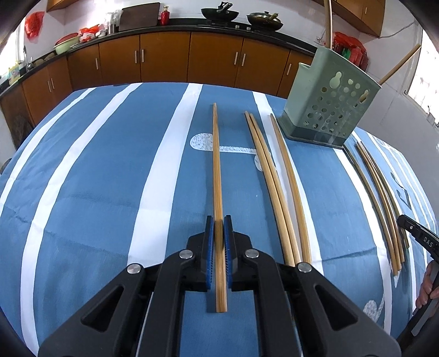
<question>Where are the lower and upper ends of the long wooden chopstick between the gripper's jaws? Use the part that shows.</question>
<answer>(221, 312) and (214, 103)</answer>
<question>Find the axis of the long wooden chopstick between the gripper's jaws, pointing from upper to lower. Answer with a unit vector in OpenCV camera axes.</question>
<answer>[0.03, 0.78, -0.62]</answer>
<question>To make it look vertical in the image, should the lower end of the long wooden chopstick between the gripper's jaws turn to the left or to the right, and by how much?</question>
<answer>Turn it 2 deg left.</answer>
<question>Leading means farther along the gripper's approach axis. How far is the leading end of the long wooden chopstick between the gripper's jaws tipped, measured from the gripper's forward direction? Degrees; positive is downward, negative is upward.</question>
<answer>-36</answer>
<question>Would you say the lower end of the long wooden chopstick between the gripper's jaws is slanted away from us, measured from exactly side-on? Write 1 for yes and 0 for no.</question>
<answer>0</answer>
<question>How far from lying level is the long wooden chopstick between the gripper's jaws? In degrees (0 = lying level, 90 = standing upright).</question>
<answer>0 deg.</answer>
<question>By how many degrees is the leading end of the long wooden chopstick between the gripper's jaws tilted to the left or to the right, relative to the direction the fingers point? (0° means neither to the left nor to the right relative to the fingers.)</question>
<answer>2 deg left.</answer>
